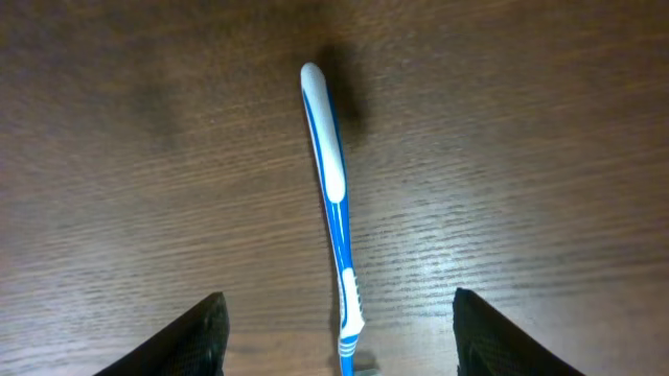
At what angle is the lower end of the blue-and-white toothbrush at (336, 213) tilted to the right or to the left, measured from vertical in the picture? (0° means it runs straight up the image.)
right by 8 degrees

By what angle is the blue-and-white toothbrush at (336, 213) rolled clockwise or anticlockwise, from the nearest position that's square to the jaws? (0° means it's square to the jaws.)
anticlockwise by 8 degrees

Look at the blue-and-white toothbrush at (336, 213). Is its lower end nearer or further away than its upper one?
further away

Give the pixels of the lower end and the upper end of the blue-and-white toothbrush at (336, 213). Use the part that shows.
(360, 374) and (314, 62)

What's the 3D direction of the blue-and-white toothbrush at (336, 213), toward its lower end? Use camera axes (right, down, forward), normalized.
x=0.13, y=0.90, z=0.41

